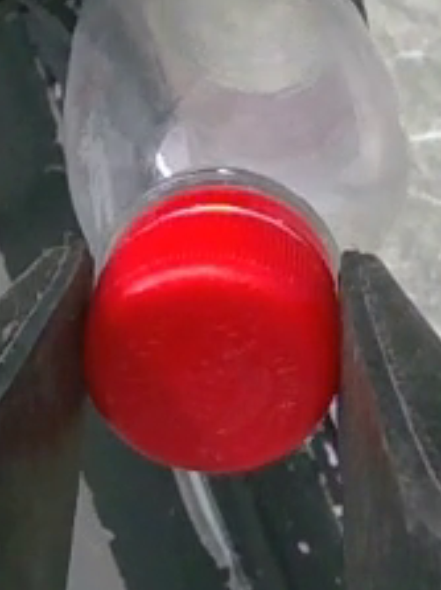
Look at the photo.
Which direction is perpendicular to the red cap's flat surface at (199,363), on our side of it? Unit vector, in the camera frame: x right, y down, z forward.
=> x=-0.05, y=0.50, z=-0.87
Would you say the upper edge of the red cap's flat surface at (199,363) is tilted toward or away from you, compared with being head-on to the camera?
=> Toward
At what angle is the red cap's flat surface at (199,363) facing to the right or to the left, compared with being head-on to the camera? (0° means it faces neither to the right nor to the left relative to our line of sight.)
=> Left by 4°
